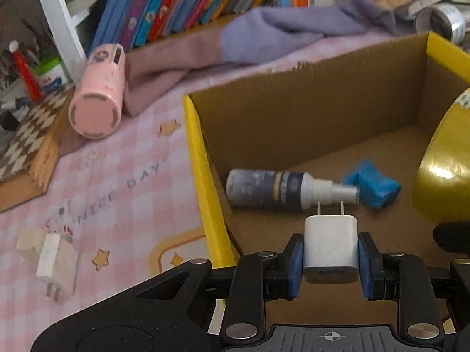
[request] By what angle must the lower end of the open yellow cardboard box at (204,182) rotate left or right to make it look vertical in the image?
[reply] turn it left by 12°
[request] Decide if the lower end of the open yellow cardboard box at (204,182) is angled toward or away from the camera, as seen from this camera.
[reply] toward
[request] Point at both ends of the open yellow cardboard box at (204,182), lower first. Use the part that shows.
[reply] (226,267) and (188,95)
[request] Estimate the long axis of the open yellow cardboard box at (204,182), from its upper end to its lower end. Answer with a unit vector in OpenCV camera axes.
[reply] (0.22, 0.67, -0.71)
